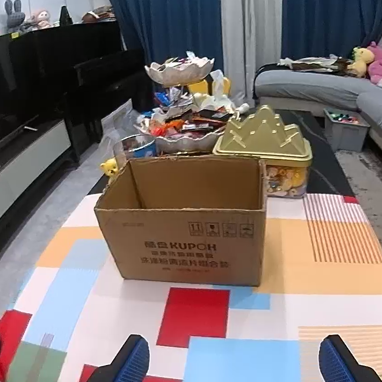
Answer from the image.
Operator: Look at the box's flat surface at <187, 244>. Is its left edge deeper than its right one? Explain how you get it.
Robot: Normal (right, down, forward): [-0.20, 0.56, -0.80]
Result: yes
